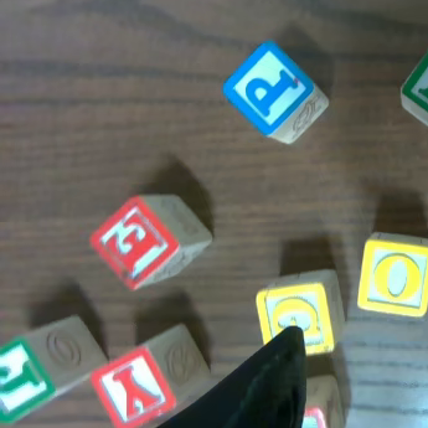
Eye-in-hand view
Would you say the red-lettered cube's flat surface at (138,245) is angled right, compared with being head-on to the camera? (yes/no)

no

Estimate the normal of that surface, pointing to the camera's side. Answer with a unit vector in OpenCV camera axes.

(-0.45, 0.06, -0.89)

